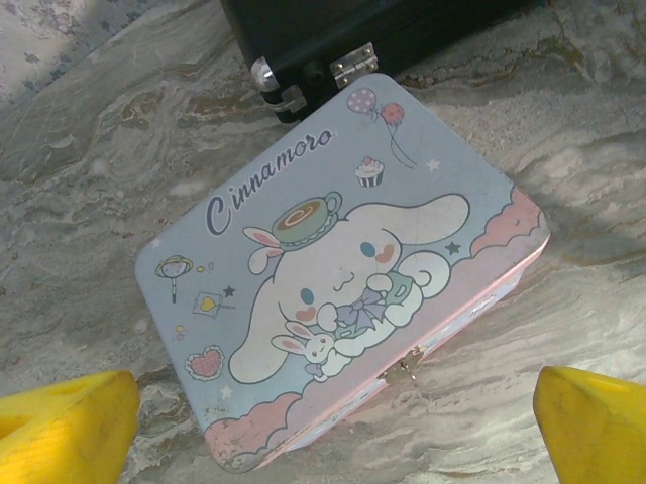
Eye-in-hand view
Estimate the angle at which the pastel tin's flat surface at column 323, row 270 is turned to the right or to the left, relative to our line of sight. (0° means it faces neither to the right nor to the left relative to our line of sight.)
Left by 18°.
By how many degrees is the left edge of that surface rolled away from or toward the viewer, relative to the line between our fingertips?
Away by 16°.
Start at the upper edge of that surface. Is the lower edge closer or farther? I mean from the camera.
Closer.
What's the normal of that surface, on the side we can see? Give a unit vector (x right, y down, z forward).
x=-0.30, y=-0.34, z=-0.89
